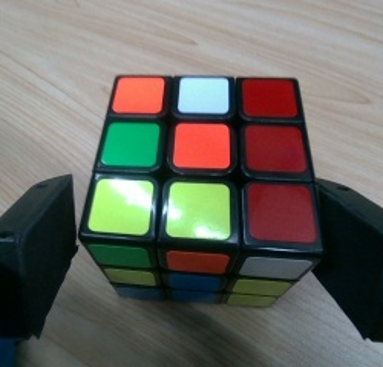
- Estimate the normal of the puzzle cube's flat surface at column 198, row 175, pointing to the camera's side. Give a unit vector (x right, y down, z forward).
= (0.04, -0.48, -0.88)
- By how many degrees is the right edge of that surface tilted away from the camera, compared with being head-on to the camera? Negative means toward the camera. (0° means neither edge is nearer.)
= 4
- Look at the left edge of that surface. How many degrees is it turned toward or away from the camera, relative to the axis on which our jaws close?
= 4° away
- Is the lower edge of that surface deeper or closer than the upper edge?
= closer
